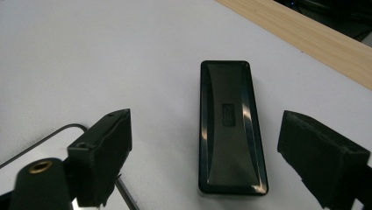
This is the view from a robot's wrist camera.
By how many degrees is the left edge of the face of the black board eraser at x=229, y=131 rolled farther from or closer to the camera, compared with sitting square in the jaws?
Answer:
3 degrees farther
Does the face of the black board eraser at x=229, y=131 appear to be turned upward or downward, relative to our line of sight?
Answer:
up
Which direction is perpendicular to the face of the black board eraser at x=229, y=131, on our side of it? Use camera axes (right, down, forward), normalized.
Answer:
(-0.04, -0.48, -0.87)
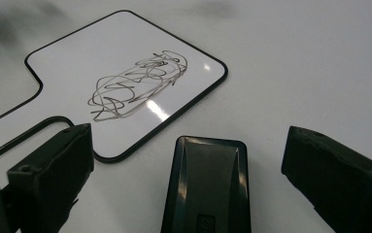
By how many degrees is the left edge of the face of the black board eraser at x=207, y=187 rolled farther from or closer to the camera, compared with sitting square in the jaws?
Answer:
5 degrees farther
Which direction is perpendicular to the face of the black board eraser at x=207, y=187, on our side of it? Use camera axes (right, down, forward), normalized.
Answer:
(0.00, -0.57, -0.82)
